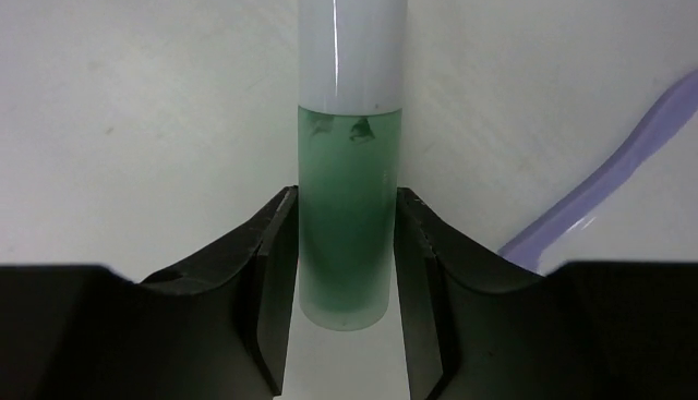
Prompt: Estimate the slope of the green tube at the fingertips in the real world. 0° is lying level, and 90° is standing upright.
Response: 2 degrees

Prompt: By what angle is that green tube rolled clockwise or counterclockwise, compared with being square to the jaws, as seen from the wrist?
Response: 5 degrees clockwise

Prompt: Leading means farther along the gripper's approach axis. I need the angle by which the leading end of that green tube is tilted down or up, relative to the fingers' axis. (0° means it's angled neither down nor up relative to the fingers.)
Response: 57 degrees up

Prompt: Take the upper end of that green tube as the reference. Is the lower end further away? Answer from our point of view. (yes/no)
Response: Yes

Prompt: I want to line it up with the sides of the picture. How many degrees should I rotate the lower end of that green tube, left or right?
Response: Turn it 4 degrees right

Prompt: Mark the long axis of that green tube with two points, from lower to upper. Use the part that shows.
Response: <340, 329> and <356, 108>

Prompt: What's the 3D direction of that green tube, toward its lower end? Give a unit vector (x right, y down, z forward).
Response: (-0.07, 0.91, 0.42)

